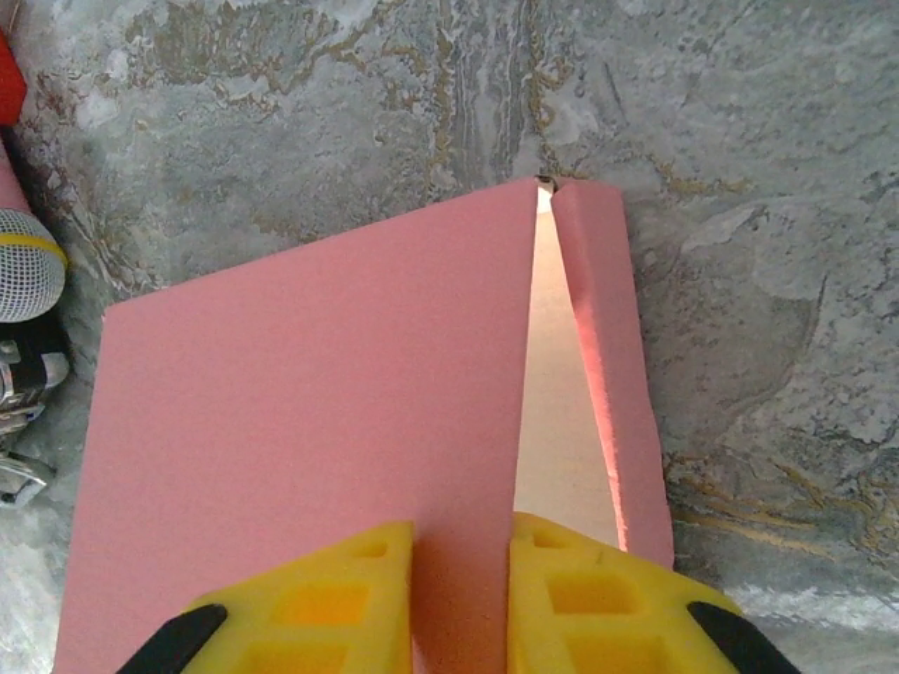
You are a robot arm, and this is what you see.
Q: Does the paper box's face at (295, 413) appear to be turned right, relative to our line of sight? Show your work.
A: Normal (right, down, forward): [-0.63, -0.17, -0.76]
Result: No.
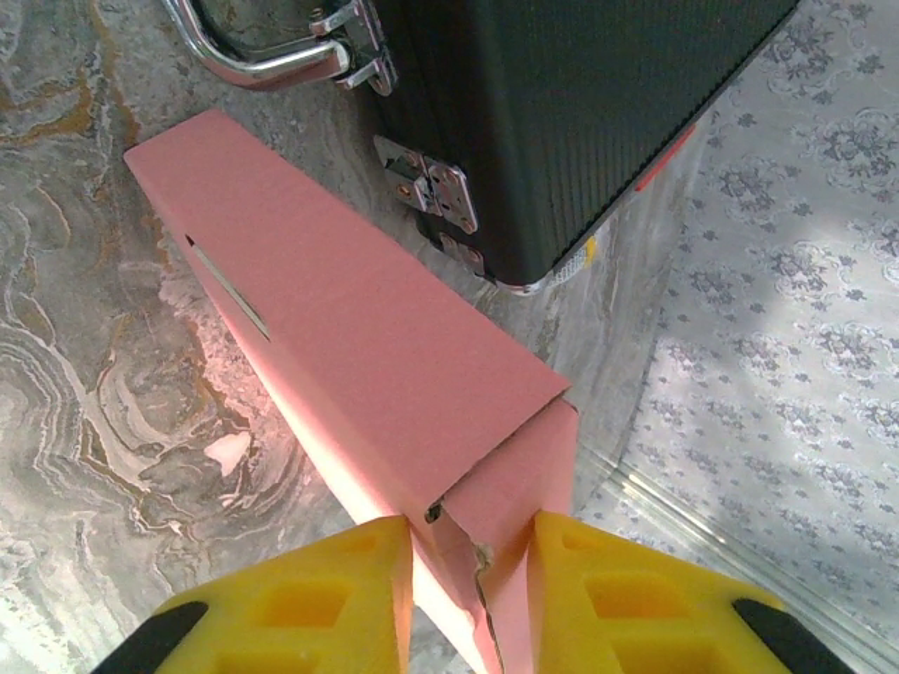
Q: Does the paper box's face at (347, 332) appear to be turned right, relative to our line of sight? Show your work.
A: Normal (right, down, forward): [-0.09, -0.61, -0.79]
Result: No.
